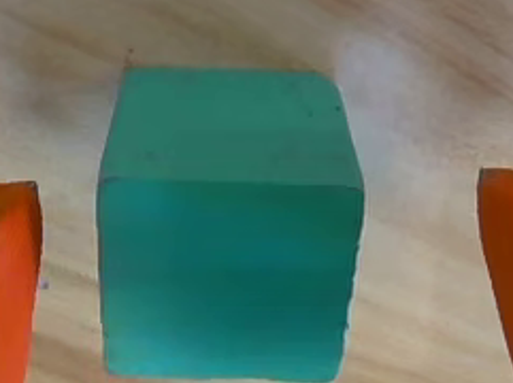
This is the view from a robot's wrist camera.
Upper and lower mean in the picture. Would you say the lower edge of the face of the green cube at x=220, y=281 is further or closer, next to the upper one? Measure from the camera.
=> Further.
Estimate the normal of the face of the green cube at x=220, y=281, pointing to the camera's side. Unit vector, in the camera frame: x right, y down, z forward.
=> x=0.03, y=0.51, z=-0.86
